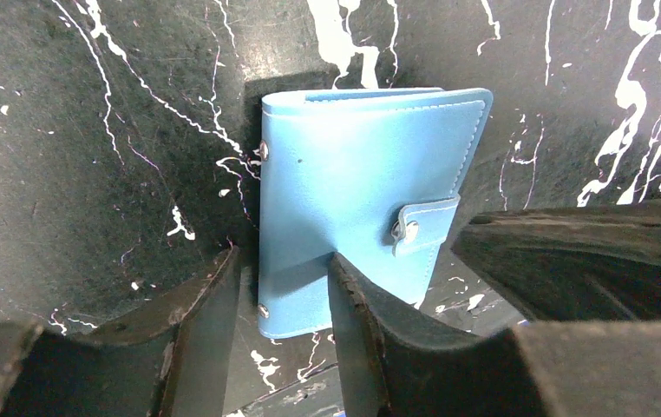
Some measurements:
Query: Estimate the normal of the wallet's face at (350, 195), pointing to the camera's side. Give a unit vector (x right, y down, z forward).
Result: (0.39, 0.55, -0.74)
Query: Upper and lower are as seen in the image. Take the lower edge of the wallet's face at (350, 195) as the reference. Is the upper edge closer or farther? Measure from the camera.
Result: closer
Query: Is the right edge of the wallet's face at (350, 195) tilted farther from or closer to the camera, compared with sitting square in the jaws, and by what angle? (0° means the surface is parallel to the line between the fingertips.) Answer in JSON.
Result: {"direction": "farther", "degrees": 17}
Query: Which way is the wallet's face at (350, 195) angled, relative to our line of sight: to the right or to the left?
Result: right
